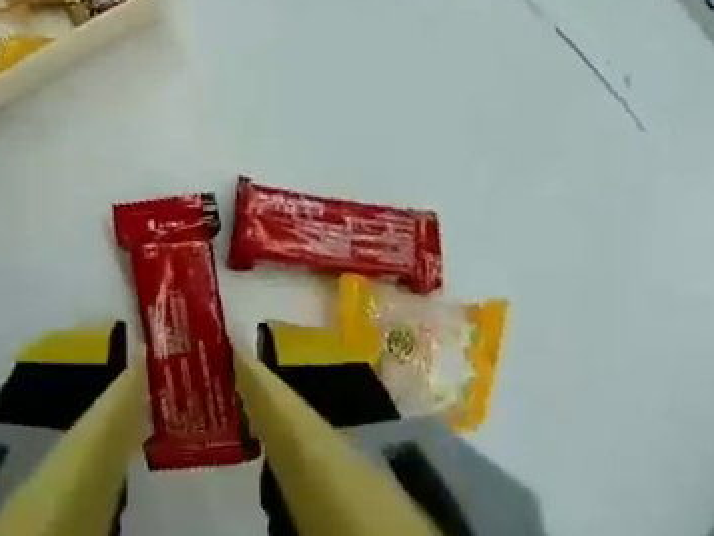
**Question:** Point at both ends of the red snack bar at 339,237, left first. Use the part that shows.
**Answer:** 230,220 and 448,251

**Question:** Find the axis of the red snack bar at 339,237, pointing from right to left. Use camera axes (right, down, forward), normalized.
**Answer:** (-0.93, -0.13, -0.34)

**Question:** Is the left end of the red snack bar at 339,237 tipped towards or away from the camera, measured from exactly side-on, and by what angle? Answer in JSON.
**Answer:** {"direction": "towards", "degrees": 18}

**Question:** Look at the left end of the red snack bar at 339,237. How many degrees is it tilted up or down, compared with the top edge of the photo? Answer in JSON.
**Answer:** {"direction": "up", "degrees": 8}

